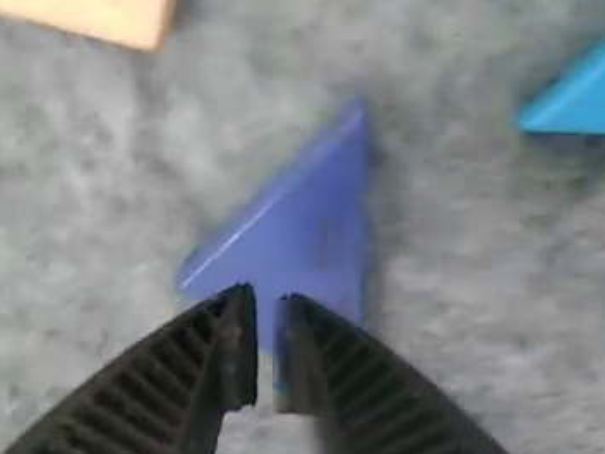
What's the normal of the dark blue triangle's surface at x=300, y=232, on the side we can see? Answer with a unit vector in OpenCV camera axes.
(-0.05, 0.50, -0.86)

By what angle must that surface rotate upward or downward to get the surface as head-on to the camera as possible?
Turn it 30 degrees upward

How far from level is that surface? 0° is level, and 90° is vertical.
3 degrees

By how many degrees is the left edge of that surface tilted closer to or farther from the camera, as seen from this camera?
4 degrees farther from the camera

